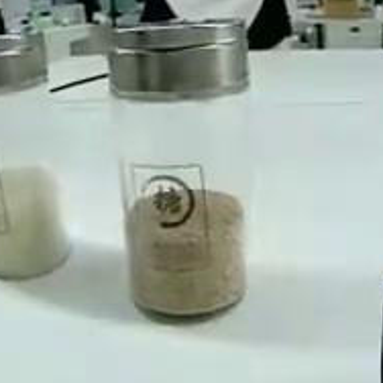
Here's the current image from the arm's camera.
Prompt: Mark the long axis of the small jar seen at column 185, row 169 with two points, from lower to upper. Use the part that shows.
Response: column 195, row 315 and column 172, row 23

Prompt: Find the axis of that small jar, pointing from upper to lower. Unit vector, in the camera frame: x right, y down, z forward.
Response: x=0.07, y=0.90, z=0.42

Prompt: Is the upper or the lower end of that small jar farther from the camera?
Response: Lower.

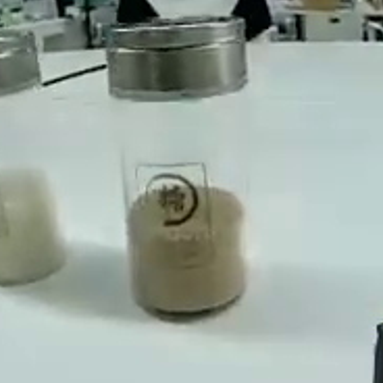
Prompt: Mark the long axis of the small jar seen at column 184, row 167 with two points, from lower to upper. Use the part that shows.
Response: column 186, row 315 and column 178, row 19

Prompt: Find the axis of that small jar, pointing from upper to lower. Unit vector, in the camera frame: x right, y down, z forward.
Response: x=0.02, y=0.90, z=0.44

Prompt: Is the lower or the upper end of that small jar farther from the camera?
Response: Lower.

